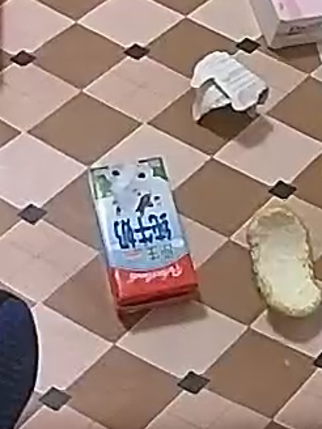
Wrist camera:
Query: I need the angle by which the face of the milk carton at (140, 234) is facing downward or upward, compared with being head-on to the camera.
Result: 22° up.
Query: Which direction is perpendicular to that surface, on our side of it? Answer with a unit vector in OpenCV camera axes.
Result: x=0.06, y=-0.40, z=-0.91
